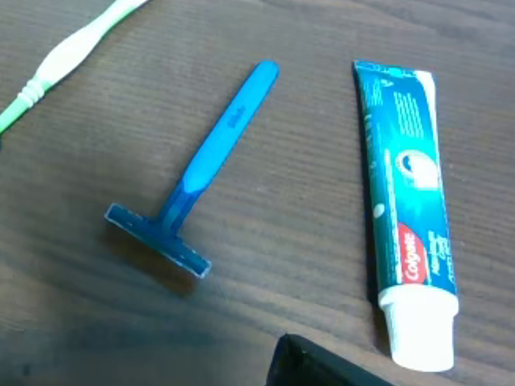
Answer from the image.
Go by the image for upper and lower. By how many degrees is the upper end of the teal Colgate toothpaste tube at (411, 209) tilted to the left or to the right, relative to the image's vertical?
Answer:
6° left.
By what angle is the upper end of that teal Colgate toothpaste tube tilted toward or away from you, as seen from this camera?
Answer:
38° away.
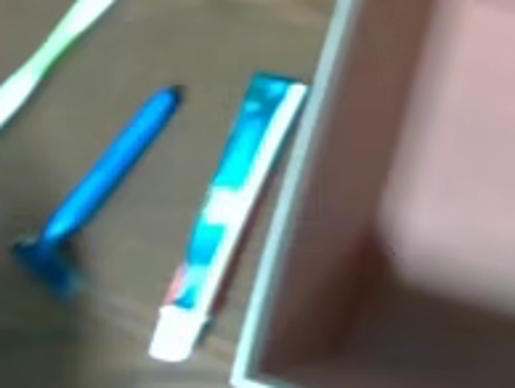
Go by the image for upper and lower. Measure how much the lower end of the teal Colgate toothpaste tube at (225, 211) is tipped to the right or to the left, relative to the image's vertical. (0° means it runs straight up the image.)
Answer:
22° left.
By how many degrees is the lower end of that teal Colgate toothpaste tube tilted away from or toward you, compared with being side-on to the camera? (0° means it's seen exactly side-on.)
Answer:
2° away.
